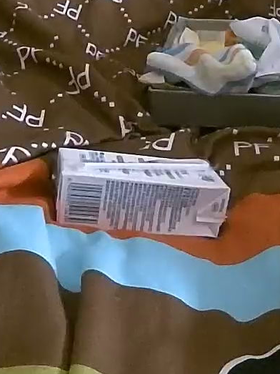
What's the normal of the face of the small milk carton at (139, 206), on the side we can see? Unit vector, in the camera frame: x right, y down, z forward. (0.21, 0.30, -0.93)
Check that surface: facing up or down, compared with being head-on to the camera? Down.
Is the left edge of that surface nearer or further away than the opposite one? Nearer.
